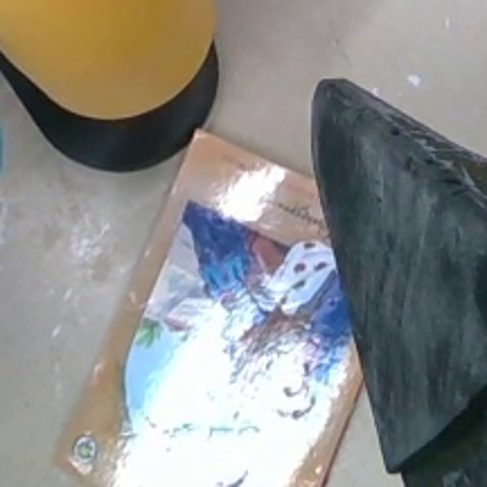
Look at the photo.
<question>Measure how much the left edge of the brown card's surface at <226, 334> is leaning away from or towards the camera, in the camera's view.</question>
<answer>13 deg away</answer>
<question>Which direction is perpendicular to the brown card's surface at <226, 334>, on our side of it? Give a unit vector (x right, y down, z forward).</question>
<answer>(-0.20, -0.02, -0.98)</answer>
